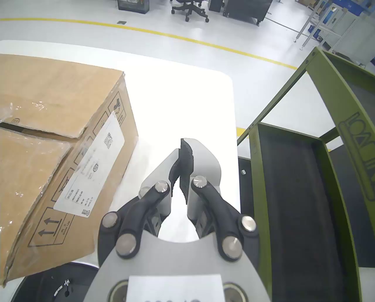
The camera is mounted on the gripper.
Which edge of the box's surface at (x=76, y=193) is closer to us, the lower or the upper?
Upper
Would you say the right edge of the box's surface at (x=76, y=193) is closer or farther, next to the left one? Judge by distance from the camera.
Farther
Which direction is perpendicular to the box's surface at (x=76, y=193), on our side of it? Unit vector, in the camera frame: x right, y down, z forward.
x=0.97, y=0.22, z=0.04
